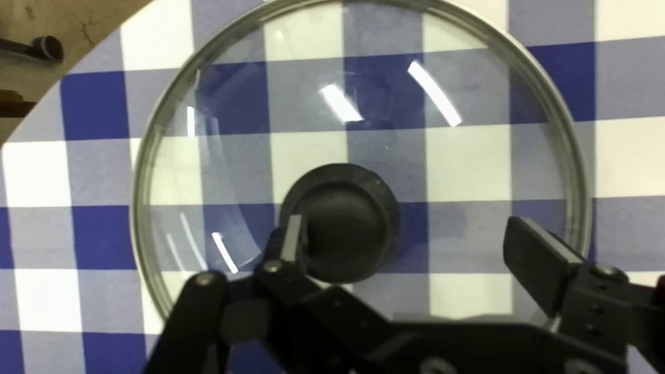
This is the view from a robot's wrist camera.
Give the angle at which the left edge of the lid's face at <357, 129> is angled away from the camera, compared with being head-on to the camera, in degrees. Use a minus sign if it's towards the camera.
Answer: 4
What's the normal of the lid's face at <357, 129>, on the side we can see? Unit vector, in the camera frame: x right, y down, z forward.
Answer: x=-0.14, y=0.09, z=-0.99
